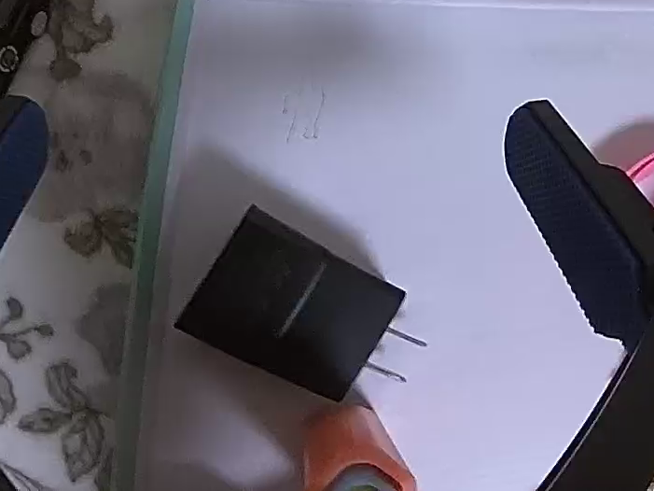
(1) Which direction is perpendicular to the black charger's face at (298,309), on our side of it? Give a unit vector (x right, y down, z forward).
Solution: x=0.09, y=0.00, z=-1.00
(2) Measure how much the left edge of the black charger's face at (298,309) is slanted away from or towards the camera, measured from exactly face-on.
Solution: towards by 2 deg
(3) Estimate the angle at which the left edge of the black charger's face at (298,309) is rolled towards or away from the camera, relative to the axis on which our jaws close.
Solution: 0 deg
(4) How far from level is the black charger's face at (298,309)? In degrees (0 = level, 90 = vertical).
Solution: 2 deg
